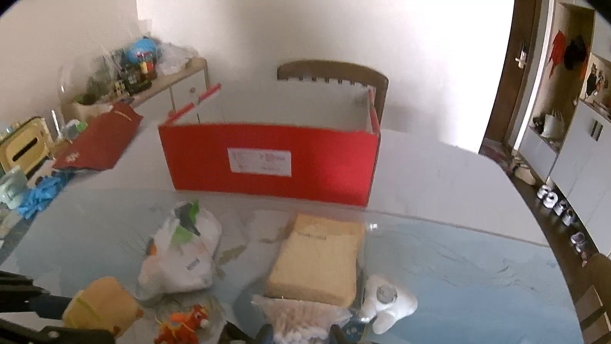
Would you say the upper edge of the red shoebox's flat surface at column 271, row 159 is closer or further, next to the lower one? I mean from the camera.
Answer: Closer
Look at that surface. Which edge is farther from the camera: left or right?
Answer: The left edge
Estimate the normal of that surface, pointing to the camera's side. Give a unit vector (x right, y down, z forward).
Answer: [-0.16, 0.57, -0.81]
